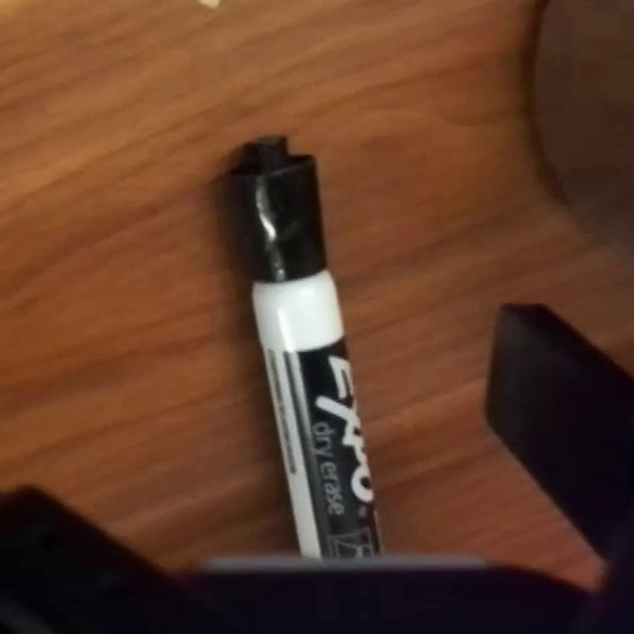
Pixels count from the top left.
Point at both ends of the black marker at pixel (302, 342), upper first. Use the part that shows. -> (264, 138) and (344, 559)
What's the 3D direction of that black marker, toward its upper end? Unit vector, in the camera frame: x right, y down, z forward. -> x=-0.16, y=-0.96, z=-0.24
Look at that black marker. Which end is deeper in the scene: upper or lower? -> Lower
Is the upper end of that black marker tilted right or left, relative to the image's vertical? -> Left
